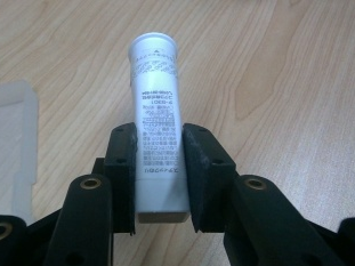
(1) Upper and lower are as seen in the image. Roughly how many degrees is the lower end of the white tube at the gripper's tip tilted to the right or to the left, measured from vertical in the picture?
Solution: 5 degrees right
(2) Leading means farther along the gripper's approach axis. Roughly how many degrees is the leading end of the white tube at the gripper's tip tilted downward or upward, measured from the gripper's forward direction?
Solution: 48 degrees up
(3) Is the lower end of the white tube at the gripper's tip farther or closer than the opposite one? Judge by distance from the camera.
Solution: closer
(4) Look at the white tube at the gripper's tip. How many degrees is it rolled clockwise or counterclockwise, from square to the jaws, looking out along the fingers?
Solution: 3 degrees CCW
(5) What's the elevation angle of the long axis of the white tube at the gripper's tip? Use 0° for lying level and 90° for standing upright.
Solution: 4 degrees
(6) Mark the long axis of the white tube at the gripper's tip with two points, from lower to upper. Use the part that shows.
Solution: 165,222 and 150,32
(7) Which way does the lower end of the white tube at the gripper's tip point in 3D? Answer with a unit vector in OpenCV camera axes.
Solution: (0.10, 0.90, -0.42)
